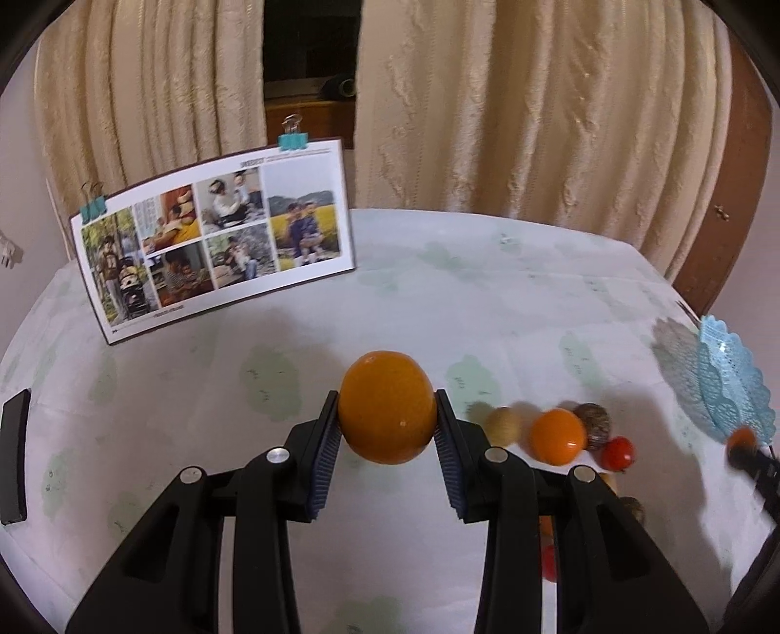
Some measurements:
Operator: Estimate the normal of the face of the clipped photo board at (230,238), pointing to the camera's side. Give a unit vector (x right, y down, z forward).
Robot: (0.46, 0.37, -0.80)
